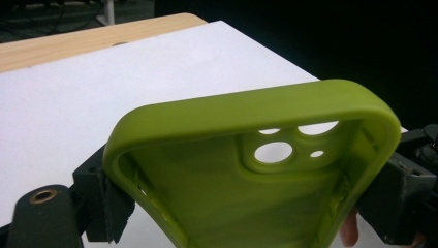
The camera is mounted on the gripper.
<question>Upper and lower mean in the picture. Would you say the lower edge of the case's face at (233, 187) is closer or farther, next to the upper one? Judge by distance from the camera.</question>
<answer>Farther</answer>
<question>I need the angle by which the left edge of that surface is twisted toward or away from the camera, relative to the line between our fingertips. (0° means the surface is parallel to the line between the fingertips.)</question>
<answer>Toward by 2°</answer>
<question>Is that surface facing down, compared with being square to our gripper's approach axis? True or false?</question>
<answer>True</answer>
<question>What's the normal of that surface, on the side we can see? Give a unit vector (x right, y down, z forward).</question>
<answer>[0.04, 0.63, -0.78]</answer>
